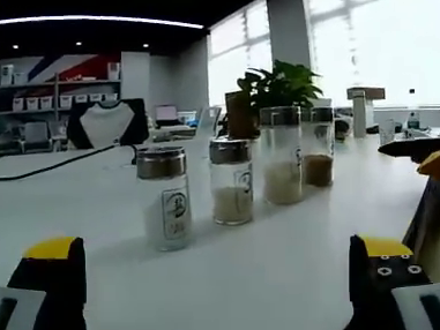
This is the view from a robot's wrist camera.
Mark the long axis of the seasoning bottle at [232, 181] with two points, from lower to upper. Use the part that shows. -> [234, 224] and [230, 138]
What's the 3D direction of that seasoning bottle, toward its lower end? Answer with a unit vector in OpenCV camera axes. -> [0.06, 0.99, 0.15]
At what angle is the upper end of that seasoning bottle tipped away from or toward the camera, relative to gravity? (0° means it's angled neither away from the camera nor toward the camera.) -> Away from the camera by 3 deg
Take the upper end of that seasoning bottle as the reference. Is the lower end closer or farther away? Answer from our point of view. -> Farther away
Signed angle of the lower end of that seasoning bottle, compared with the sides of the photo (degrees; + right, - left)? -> 3
